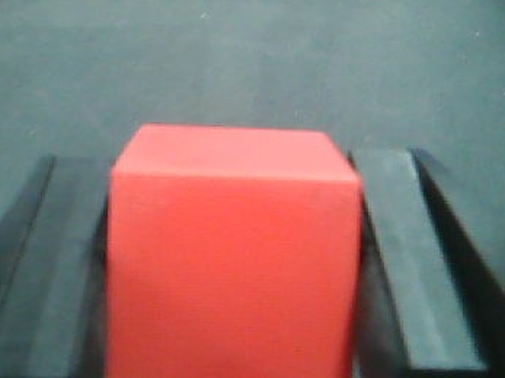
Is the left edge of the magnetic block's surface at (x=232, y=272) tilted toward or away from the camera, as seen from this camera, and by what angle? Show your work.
Normal (right, down, forward): [0.04, 0.35, -0.94]
Result: toward by 1°
